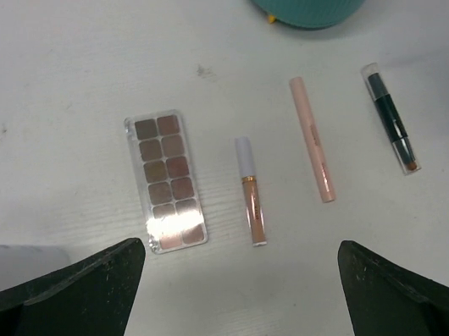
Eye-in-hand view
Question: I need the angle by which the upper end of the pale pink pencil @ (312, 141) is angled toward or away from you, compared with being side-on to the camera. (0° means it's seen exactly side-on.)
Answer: 13 deg away from me

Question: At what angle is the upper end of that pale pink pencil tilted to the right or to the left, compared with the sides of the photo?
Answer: 15 deg to the left

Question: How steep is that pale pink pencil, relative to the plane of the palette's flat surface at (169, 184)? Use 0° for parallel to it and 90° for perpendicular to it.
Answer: 0 deg

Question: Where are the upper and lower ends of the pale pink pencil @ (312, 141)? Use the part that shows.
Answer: (295, 77) and (329, 201)

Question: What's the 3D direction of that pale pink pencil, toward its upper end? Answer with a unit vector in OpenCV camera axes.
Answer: (-0.23, -0.95, 0.21)

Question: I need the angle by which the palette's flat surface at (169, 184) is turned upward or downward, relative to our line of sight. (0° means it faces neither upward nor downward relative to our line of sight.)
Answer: 10 deg upward

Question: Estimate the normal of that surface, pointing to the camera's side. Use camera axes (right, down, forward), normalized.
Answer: (0.03, -0.23, -0.97)

